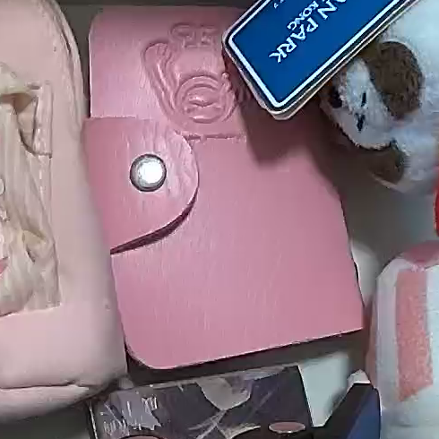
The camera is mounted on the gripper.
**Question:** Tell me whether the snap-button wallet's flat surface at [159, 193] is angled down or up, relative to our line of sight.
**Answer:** Up

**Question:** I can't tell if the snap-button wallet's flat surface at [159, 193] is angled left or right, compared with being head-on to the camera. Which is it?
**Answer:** Right

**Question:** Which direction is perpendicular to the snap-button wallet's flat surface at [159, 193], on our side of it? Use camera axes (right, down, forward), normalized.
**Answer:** x=0.33, y=-0.31, z=-0.89

